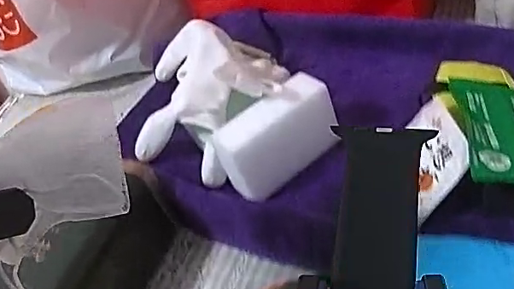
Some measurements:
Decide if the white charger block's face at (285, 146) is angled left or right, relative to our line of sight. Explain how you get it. Normal (right, down, forward): (0.53, 0.34, -0.78)
Result: right
